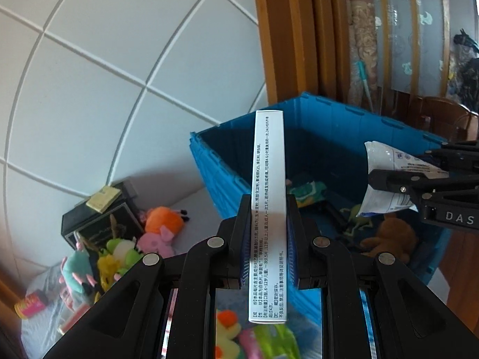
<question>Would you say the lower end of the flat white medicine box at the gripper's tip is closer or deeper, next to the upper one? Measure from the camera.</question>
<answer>Closer.</answer>
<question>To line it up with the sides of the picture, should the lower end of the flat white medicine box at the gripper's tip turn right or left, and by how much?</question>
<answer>Turn it 1 deg right.</answer>
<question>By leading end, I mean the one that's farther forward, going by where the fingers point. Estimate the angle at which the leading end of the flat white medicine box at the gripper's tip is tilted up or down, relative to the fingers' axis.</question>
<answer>45 deg up.</answer>
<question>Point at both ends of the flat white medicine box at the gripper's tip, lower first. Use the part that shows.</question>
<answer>x=267, y=323 and x=270, y=110</answer>
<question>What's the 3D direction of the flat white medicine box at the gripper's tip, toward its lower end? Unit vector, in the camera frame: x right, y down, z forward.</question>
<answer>(-0.07, 0.94, -0.34)</answer>
